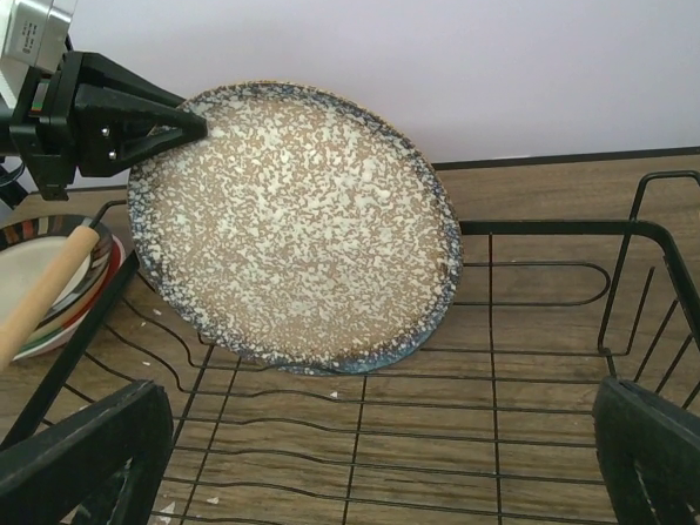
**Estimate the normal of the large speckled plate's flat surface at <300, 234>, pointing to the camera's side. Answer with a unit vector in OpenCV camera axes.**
[-0.21, 0.54, -0.82]

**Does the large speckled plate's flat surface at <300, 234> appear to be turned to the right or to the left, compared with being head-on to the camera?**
left

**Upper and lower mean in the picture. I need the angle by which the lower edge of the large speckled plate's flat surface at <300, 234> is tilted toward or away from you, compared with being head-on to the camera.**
away by 31 degrees

